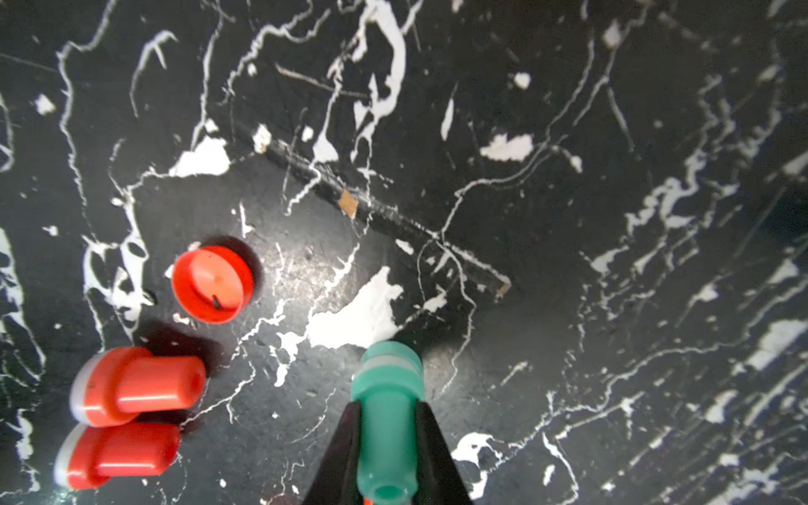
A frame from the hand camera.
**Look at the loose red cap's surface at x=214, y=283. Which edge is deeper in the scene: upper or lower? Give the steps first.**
Normal (right, down, forward): (0.02, 0.33, -0.94)
Result: Lower.

